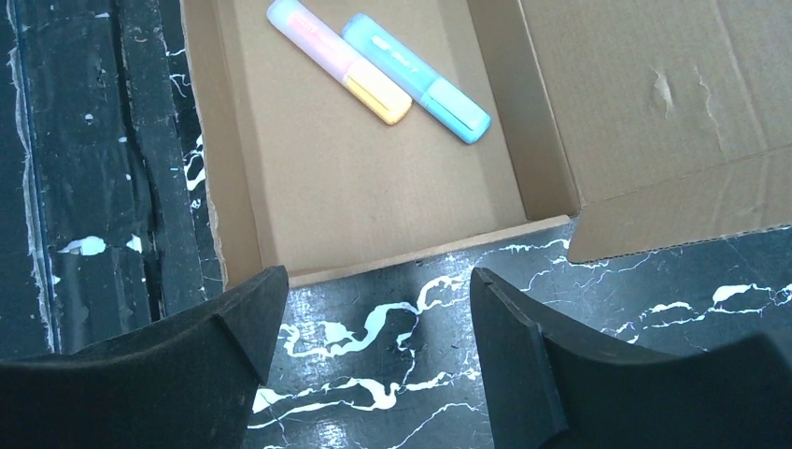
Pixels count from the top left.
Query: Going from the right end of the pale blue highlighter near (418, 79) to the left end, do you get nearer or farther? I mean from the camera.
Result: farther
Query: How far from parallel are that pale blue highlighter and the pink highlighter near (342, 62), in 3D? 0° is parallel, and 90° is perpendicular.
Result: 1°
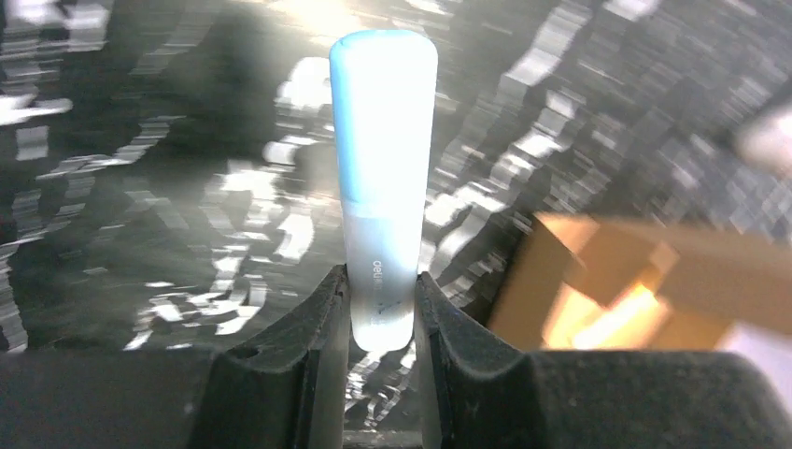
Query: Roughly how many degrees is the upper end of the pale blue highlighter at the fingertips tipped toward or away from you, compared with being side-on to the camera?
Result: 42° toward
